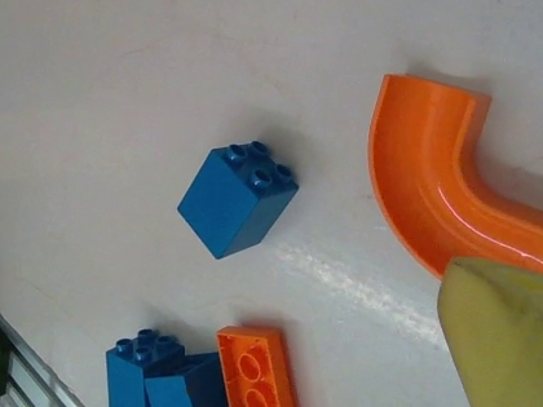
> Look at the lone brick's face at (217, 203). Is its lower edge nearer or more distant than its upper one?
more distant
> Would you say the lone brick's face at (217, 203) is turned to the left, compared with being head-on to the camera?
yep
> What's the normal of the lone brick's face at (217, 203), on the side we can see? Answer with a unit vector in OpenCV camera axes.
[-0.57, 0.17, -0.81]
